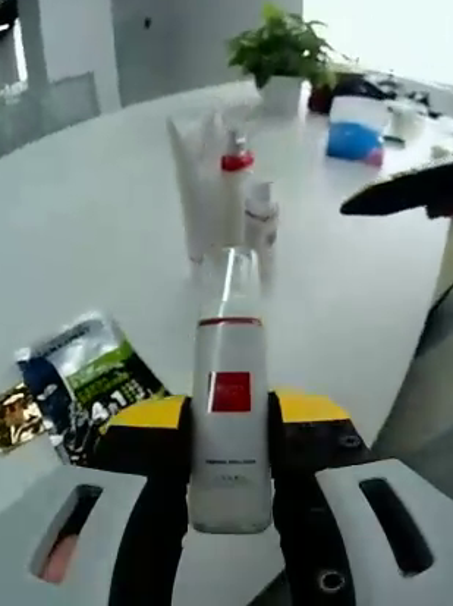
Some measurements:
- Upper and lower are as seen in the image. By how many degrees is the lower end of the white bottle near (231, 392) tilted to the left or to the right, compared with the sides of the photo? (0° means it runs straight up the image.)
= 1 degree left.
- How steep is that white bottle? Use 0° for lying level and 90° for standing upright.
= 11 degrees.
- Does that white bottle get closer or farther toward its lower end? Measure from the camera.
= Closer.
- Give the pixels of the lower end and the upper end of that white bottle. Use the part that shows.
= (227, 533) and (233, 248)
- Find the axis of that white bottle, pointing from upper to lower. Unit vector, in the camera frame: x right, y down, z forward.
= (-0.02, 0.87, -0.50)
